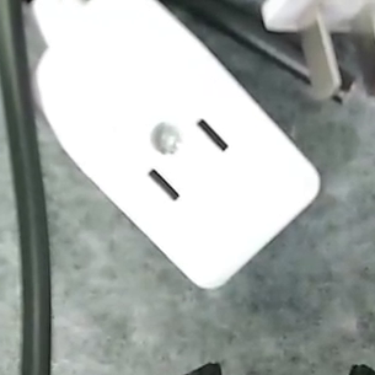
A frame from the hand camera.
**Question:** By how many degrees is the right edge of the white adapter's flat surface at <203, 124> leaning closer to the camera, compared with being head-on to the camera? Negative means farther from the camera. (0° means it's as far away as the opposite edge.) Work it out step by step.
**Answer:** Normal (right, down, forward): (-0.11, 0.03, -0.99)
Result: 5

